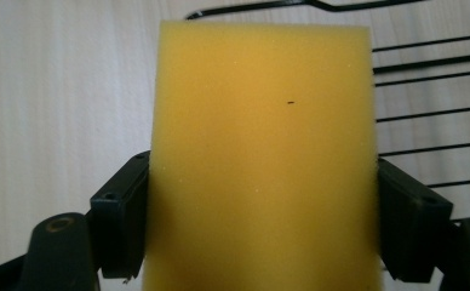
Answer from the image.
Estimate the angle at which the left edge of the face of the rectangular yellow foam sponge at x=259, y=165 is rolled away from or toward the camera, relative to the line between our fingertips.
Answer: away from the camera by 1 deg
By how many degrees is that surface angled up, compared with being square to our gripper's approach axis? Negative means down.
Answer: 24
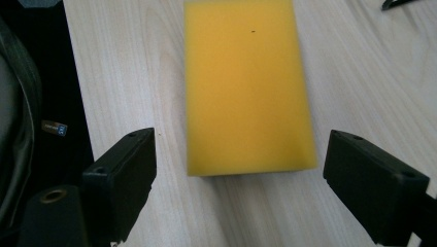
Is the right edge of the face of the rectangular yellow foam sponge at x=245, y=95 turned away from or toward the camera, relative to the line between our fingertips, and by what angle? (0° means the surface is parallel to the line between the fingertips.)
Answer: toward the camera by 3 deg
